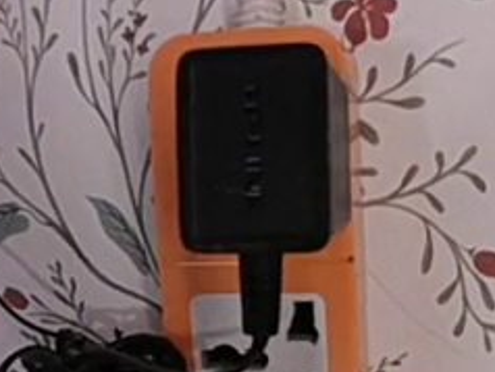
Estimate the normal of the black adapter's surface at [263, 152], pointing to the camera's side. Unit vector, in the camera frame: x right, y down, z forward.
x=-0.17, y=0.06, z=-0.98
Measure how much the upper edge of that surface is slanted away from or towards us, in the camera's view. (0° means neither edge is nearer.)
1° towards us
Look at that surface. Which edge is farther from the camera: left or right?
the left edge
